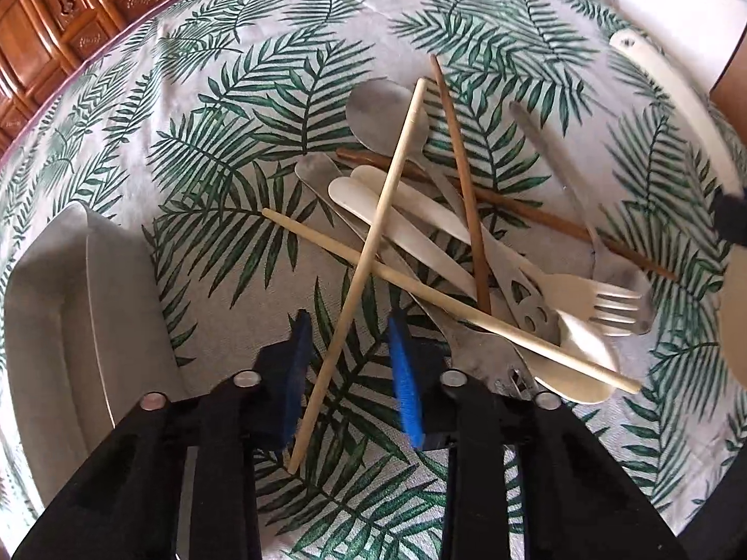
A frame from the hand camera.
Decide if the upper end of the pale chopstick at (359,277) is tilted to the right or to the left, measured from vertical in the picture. To the right.
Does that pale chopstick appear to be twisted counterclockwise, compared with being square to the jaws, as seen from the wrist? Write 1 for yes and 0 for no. 0
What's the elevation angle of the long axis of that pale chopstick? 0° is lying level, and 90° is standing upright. 9°.
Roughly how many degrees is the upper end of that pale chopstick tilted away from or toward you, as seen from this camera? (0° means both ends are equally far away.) Away from me by 3°.
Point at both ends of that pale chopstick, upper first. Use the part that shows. (424,78) and (289,472)
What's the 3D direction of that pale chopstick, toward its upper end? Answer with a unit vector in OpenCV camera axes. (0.32, -0.95, 0.04)
